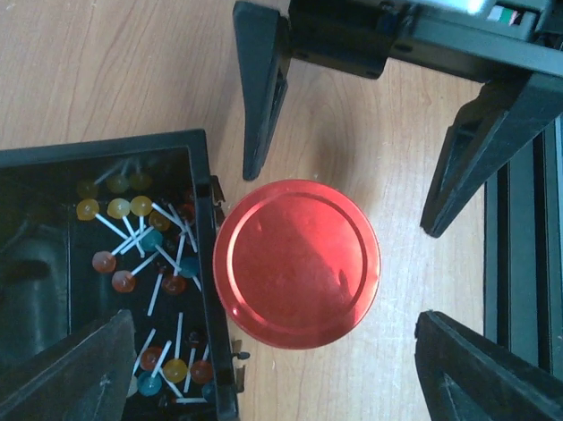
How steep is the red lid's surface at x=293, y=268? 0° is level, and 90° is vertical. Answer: 1 degree
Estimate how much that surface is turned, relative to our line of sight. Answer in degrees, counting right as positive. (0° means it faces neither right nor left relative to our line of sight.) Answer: 5
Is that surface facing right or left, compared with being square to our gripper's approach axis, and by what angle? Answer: 3 degrees right
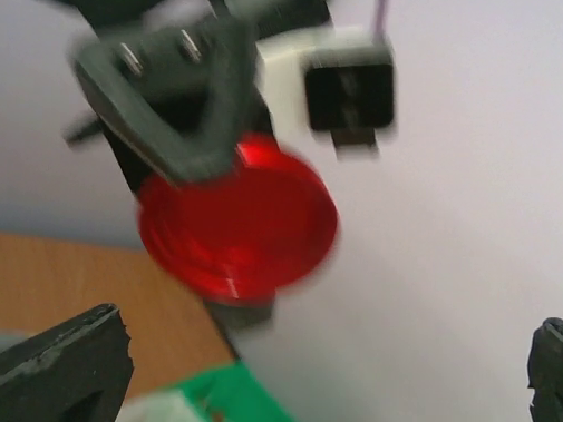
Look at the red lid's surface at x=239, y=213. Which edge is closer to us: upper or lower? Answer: the upper edge
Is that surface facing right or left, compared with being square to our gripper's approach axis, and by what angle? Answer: 6 degrees right
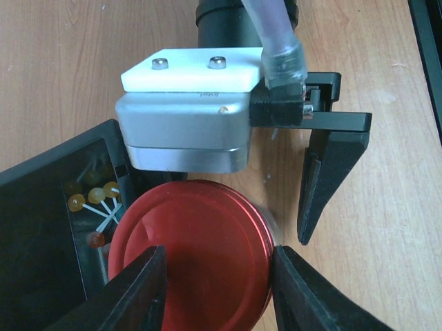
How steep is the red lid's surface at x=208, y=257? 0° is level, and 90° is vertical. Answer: 5 degrees
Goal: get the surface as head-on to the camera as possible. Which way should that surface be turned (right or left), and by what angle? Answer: turn it 18 degrees right
